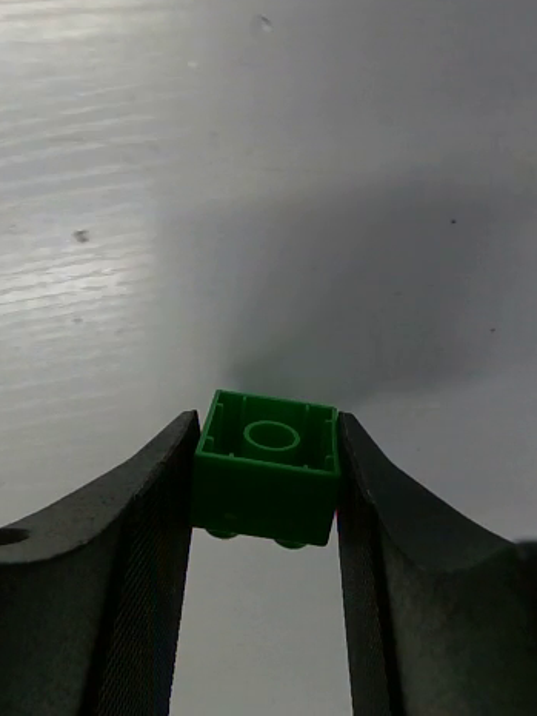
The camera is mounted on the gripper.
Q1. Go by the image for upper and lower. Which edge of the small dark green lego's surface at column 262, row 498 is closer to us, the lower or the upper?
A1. The upper edge

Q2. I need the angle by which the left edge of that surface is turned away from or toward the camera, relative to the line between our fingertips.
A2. Away from the camera by 4 deg

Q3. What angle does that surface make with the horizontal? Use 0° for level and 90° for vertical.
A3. 10 deg

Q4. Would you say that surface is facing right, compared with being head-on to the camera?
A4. No

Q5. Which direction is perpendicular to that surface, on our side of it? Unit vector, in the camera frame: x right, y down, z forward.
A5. [-0.11, 0.38, -0.92]

